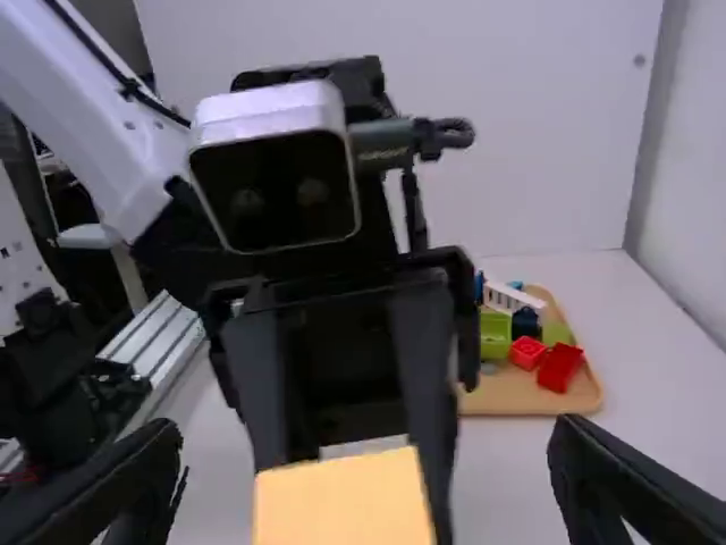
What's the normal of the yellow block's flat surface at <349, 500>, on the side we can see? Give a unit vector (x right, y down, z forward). (-0.12, -0.73, -0.67)
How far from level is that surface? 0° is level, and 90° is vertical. 15 degrees
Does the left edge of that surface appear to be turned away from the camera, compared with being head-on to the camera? yep
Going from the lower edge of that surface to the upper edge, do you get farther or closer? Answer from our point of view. farther
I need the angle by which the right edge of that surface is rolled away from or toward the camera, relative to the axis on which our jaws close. 6 degrees toward
